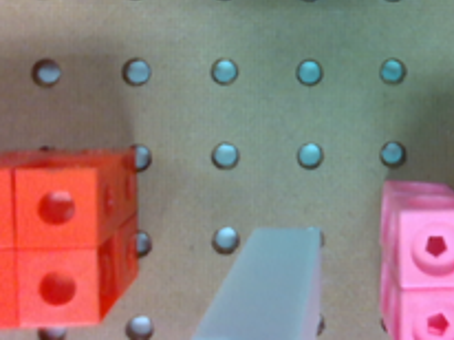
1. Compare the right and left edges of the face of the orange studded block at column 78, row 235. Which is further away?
left
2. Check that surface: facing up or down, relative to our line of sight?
down
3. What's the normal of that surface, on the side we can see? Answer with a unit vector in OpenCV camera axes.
[-0.11, 0.14, -0.98]
